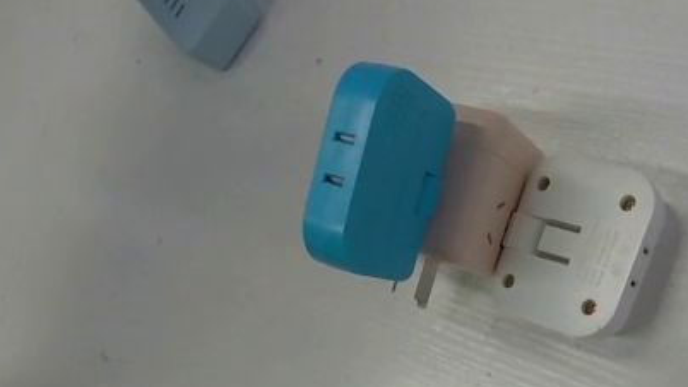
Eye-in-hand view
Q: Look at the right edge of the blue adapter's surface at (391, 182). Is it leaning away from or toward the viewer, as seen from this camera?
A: away
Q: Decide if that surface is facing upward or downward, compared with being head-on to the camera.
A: down
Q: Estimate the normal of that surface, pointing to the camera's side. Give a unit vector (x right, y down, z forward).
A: [0.77, 0.18, -0.61]
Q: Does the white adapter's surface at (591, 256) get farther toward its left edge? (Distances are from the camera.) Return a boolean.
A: true
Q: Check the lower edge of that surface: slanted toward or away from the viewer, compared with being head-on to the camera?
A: toward
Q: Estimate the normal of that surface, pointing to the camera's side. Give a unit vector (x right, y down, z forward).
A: [-0.64, -0.29, -0.71]
